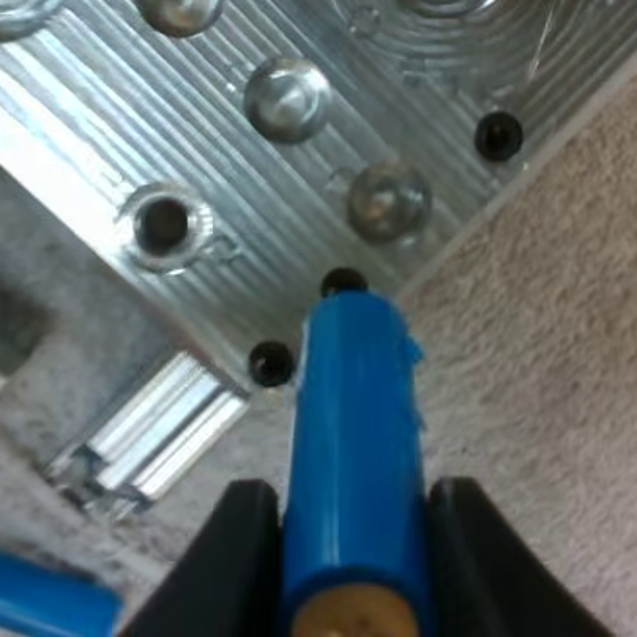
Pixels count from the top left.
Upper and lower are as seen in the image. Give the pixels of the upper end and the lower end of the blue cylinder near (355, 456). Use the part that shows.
(357, 292) and (353, 633)
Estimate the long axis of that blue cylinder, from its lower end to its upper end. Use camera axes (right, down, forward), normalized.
x=0.04, y=-0.43, z=0.90
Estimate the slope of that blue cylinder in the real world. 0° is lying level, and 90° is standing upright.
73 degrees
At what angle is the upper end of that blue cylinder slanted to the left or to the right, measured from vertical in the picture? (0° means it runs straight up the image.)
1 degree right
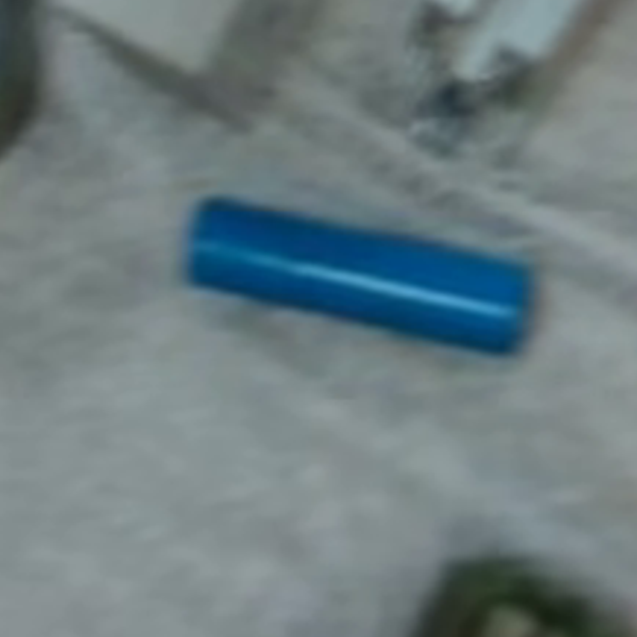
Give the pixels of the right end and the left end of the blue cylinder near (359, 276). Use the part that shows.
(530, 314) and (189, 239)
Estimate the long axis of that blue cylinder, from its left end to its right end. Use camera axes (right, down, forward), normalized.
x=0.96, y=0.21, z=-0.19
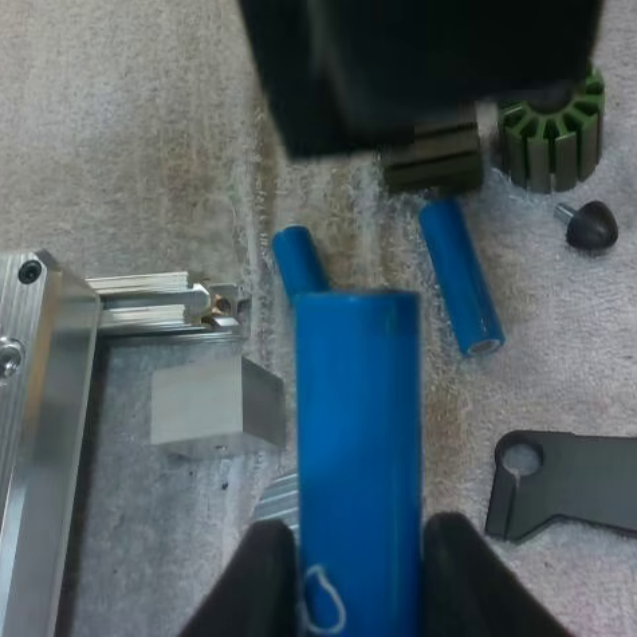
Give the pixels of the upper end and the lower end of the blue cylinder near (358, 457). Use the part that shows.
(357, 292) and (359, 636)
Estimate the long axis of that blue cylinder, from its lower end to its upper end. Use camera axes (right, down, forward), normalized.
x=-0.01, y=-1.00, z=-0.07
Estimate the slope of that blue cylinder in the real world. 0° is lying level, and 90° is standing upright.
25 degrees
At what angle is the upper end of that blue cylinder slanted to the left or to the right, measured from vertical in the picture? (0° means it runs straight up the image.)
0 degrees
